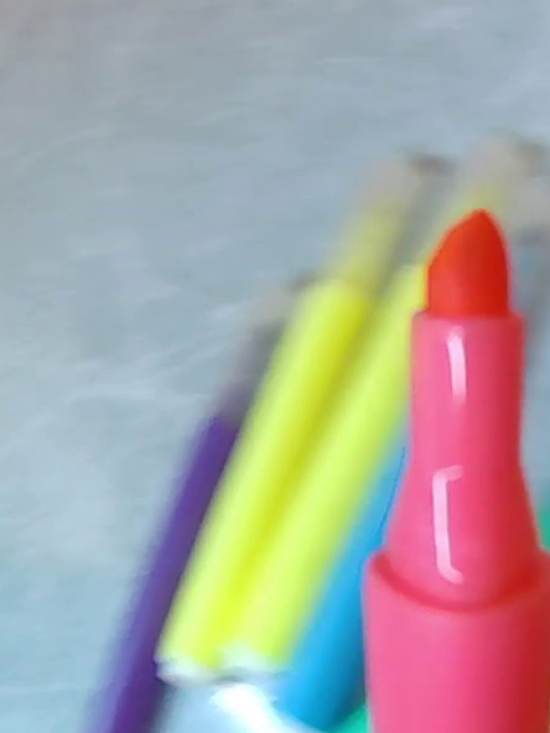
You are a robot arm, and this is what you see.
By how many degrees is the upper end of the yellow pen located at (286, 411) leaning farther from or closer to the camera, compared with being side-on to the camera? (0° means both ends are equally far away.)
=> 9 degrees farther
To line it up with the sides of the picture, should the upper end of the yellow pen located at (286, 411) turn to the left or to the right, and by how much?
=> Turn it 25 degrees left
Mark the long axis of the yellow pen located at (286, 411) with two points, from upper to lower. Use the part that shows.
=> (416, 147) and (169, 679)
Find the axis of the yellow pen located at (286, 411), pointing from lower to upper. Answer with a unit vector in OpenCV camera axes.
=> [0.43, -0.89, 0.18]
